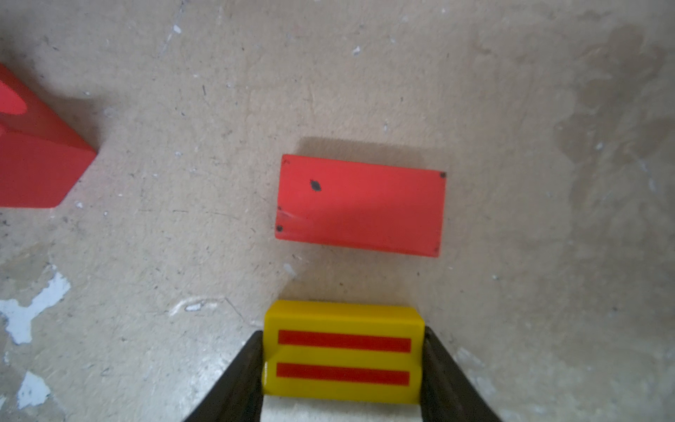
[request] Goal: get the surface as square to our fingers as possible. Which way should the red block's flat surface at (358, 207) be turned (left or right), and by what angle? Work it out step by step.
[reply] Normal (right, down, forward): [-0.02, -0.02, -1.00]
Fingers: [-0.01, -0.46, 0.89]
Result: Turn it right by 3°.
